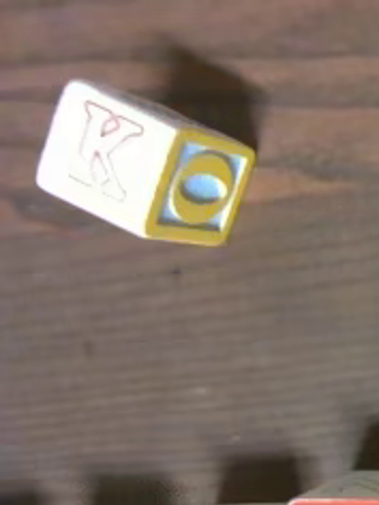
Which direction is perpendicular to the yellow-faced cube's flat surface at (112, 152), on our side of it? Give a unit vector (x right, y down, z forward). [-0.64, -0.03, -0.77]
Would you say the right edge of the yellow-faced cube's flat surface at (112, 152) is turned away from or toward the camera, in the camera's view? toward the camera
